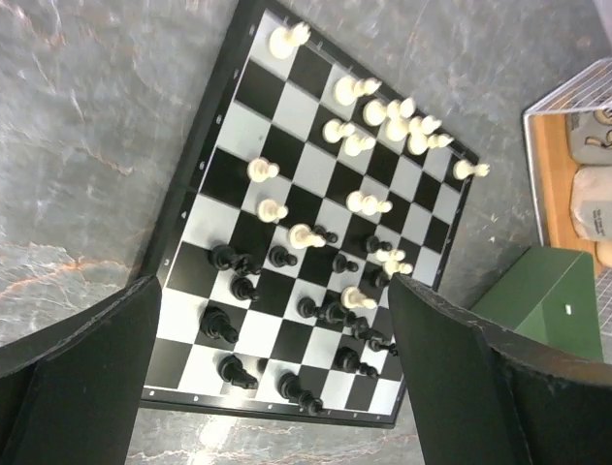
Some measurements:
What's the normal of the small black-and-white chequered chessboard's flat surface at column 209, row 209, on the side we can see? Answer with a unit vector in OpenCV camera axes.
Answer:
(0.58, 0.12, -0.81)
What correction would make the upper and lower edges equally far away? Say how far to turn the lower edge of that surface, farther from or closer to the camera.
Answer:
Turn it 5° closer to the camera.
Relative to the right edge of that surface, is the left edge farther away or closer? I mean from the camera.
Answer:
Closer.
